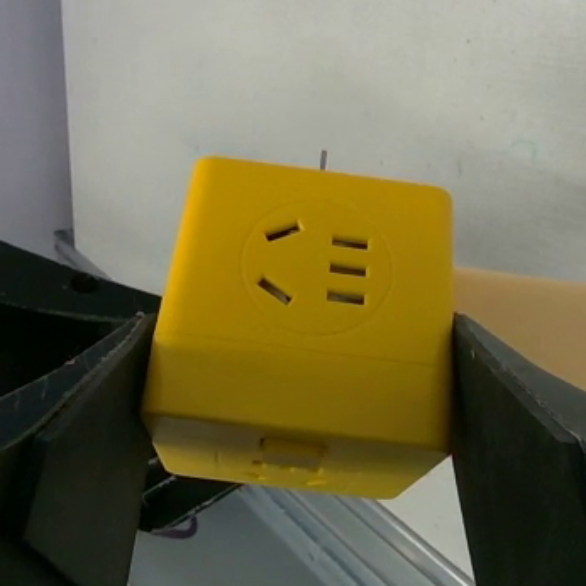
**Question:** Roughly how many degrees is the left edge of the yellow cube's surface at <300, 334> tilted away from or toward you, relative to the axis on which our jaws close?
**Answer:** 5 degrees toward

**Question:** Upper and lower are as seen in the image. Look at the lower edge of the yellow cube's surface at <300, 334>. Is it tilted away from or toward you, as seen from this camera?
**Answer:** toward

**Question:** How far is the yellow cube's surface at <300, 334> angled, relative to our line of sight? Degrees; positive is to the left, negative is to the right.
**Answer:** -5

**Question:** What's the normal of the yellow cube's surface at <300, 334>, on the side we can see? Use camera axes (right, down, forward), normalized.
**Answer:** x=0.07, y=-0.37, z=-0.93

